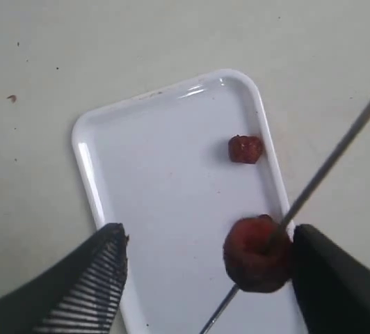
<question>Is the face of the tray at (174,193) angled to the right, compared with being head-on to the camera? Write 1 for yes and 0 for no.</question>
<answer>0</answer>
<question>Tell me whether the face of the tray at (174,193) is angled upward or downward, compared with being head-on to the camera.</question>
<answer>downward</answer>
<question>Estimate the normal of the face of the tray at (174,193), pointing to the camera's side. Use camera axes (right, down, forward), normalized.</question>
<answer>(-0.37, 0.20, -0.91)</answer>
